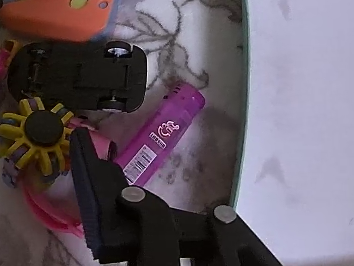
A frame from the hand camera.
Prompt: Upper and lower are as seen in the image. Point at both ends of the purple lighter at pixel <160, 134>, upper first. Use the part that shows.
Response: <194, 88> and <124, 179>

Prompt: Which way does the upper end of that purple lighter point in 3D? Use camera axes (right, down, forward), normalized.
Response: [0.55, -0.74, 0.38]

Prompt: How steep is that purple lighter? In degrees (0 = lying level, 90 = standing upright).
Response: 14 degrees

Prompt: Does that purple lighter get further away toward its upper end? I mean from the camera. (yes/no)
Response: yes

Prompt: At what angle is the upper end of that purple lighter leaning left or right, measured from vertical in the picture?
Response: right by 38 degrees

